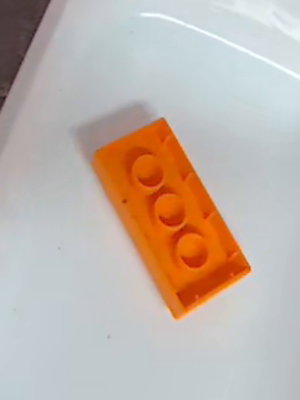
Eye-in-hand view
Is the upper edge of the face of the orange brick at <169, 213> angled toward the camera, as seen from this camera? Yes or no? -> No.
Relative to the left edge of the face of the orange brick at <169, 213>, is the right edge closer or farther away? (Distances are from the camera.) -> Farther away.
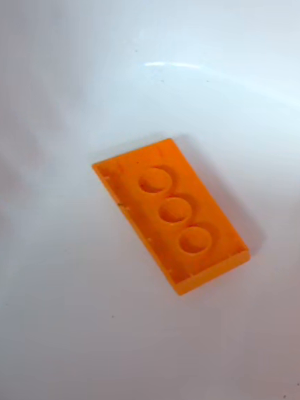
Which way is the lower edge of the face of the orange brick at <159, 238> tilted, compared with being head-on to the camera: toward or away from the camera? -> Toward.
